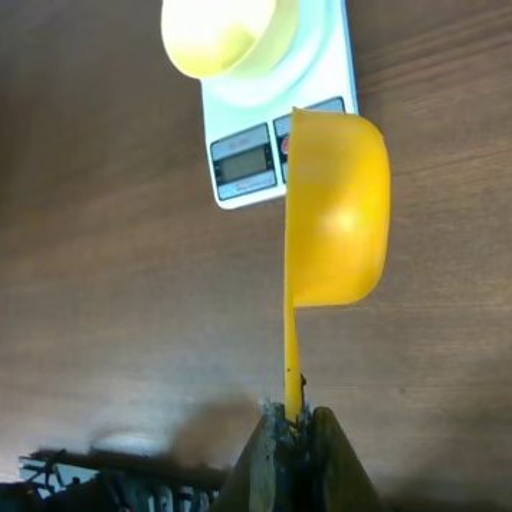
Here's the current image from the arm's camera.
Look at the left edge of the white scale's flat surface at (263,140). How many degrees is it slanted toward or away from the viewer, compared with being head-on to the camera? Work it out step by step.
Normal (right, down, forward): [-0.61, 0.07, -0.79]
Result: Away by 37°
